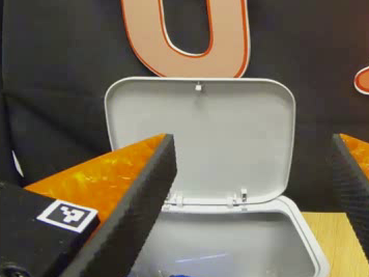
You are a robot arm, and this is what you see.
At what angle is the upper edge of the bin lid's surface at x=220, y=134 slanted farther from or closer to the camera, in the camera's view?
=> closer to the camera by 31 deg
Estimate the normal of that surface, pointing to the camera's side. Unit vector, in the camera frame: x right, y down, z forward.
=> [-0.04, 0.52, -0.85]
